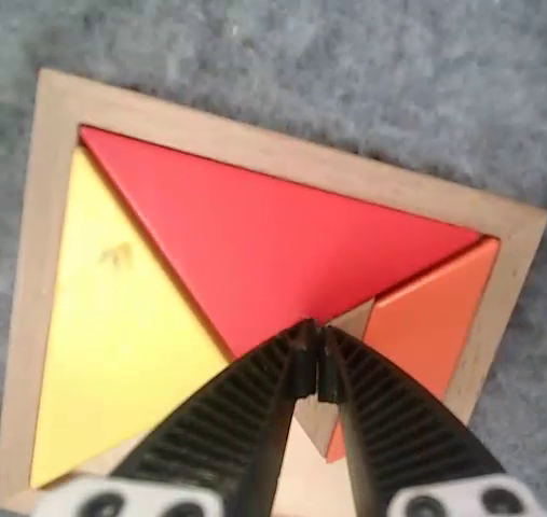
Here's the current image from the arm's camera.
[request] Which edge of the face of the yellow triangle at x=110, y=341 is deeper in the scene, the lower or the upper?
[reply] Lower.
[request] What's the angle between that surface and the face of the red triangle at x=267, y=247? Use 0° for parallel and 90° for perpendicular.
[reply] 4 deg.
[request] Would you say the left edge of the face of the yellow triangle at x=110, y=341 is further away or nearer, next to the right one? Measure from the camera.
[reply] Further away.
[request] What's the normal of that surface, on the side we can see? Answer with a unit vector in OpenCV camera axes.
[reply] (-0.17, 0.27, -0.95)
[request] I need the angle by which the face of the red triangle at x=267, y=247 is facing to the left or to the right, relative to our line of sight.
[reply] Left by 7 deg.
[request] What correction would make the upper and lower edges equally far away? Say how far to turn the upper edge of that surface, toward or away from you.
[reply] Turn it away from me by 14 deg.
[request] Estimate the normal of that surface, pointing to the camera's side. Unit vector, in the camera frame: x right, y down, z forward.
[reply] (-0.11, 0.26, -0.96)
